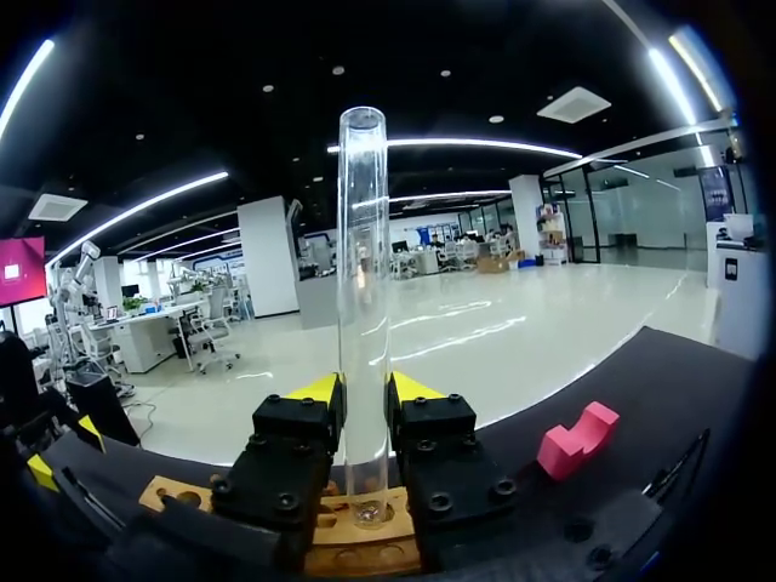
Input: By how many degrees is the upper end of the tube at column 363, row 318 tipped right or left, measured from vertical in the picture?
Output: 0 degrees
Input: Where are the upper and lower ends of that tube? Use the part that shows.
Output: column 365, row 107 and column 366, row 527
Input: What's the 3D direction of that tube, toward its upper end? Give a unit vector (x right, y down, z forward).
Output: [0.00, -1.00, -0.05]
